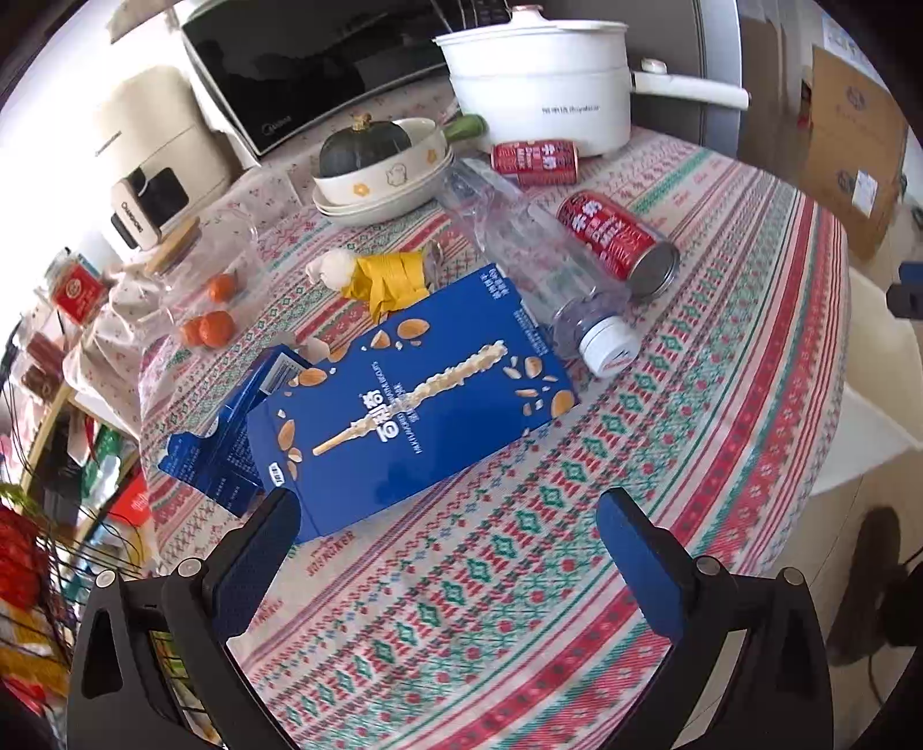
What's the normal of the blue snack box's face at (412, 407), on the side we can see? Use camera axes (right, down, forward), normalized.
[-0.08, -0.19, -0.98]

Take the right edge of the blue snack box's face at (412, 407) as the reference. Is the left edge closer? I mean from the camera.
no

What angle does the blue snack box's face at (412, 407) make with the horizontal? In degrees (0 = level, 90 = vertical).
23°

